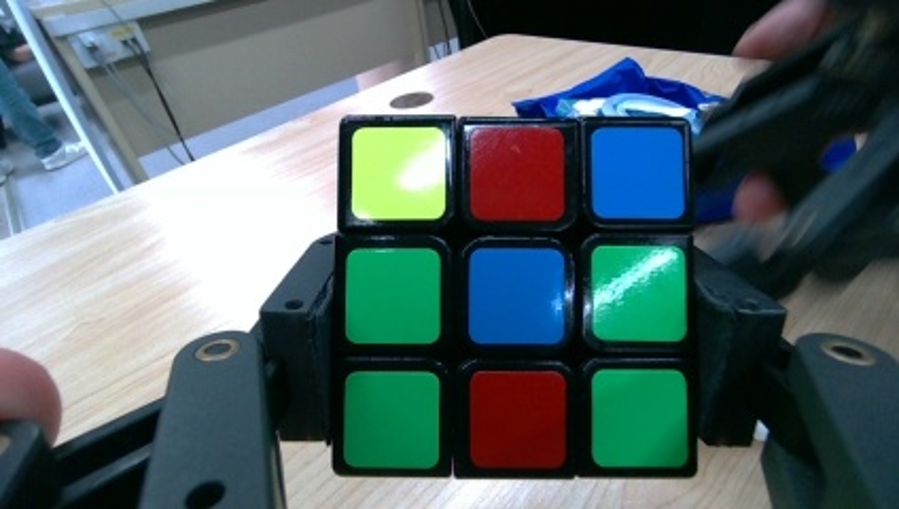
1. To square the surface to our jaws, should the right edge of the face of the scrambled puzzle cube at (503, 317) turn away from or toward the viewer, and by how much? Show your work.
Normal (right, down, forward): (-0.04, -0.08, -1.00)
Line between the fingertips: (1.00, 0.00, 0.00)
Result: turn it away from the viewer by 2°
